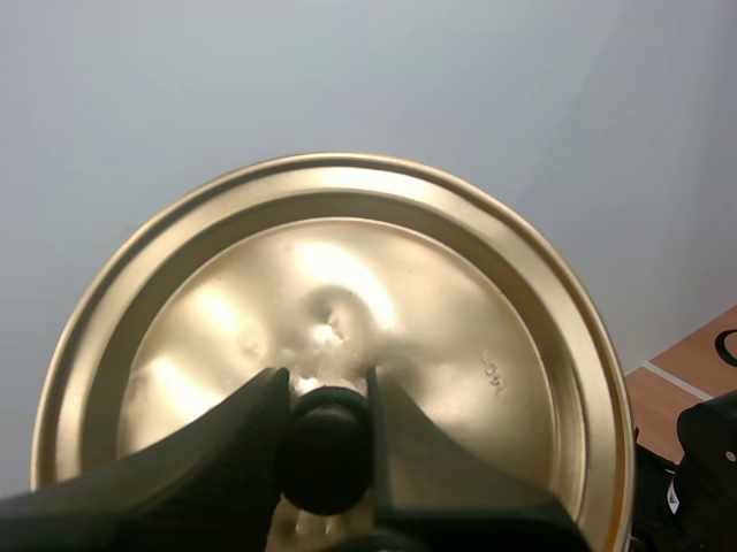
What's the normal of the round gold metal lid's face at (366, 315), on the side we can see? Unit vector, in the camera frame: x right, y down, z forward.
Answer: [-0.03, -0.15, -0.99]
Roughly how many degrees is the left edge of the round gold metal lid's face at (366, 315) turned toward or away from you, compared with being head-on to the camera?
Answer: 2° away from me
